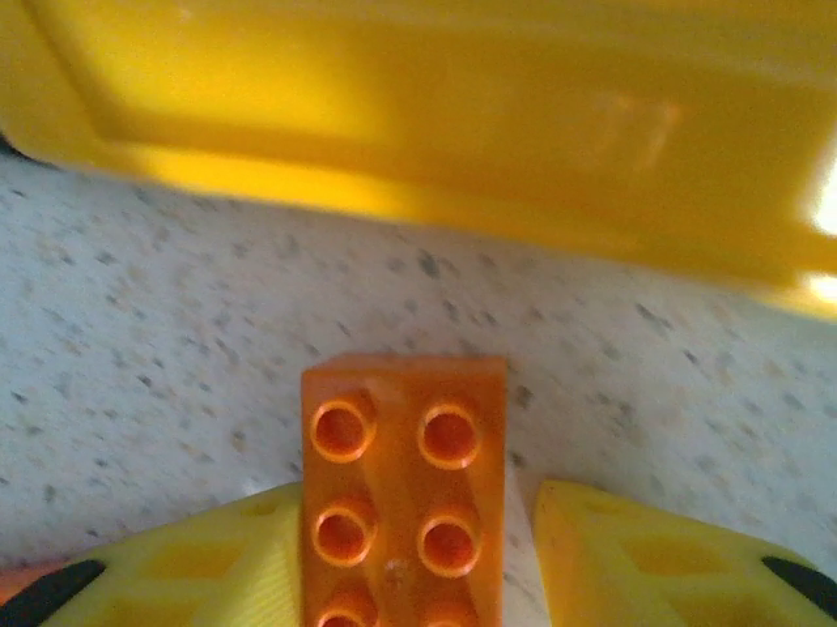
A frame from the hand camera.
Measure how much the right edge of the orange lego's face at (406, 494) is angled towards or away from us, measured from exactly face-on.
Towards by 6°
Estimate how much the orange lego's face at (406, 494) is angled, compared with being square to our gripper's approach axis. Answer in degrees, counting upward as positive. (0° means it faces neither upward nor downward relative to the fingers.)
23
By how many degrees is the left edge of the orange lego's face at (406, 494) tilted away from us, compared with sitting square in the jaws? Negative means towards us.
4
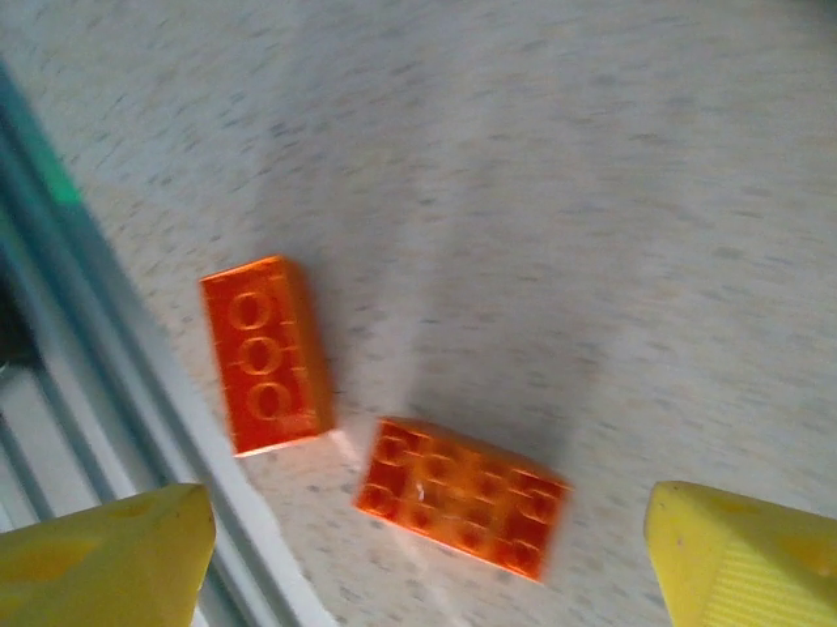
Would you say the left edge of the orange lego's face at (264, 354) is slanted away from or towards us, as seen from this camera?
Away
